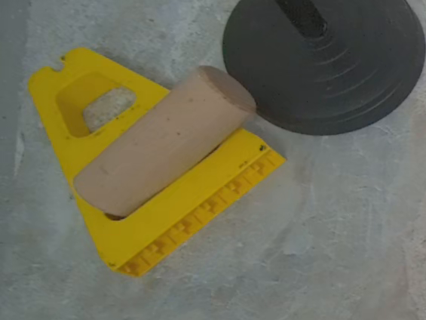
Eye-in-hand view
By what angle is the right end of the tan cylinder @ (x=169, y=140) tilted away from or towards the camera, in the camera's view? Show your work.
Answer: Ends: right (x=235, y=79); left (x=95, y=208)
Axis, left to right (right, down, forward): x=0.60, y=-0.69, z=-0.41
Result: towards by 25 degrees
